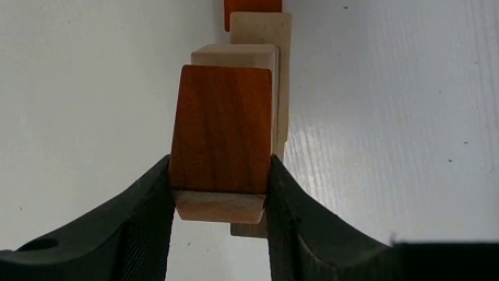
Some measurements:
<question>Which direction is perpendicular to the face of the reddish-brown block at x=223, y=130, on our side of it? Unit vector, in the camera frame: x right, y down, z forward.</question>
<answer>(0.07, -0.30, -0.95)</answer>
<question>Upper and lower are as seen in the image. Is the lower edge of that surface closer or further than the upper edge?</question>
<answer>closer</answer>
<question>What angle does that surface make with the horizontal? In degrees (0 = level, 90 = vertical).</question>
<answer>38°</answer>
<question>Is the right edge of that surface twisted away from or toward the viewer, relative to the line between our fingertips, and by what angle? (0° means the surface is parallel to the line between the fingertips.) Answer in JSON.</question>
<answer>{"direction": "away", "degrees": 2}</answer>
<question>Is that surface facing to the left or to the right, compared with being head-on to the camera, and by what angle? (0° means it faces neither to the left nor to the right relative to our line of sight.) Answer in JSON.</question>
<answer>{"direction": "right", "degrees": 1}</answer>
